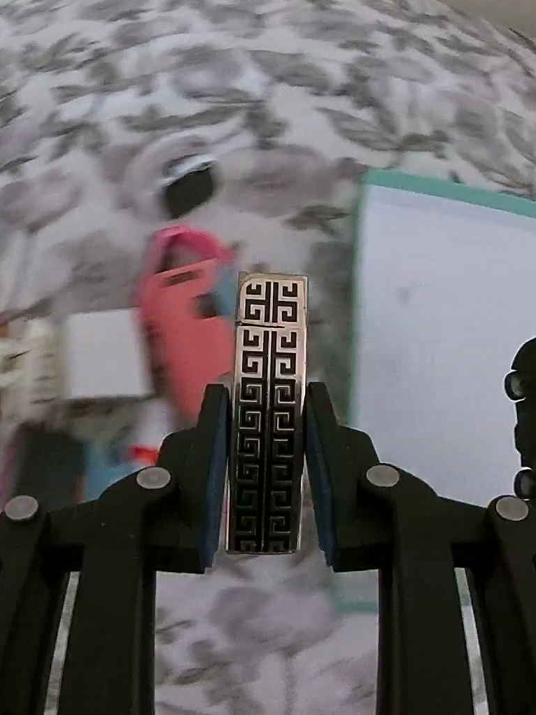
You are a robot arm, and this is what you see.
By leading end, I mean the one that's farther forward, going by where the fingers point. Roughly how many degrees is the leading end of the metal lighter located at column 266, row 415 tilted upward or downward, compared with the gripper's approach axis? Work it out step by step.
Ends: upper column 272, row 273; lower column 258, row 555
Axis, lower to upper (right, down, forward): [0.05, -0.98, 0.17]
Fingers: [-0.03, -0.42, 0.91]
Result: 55° up
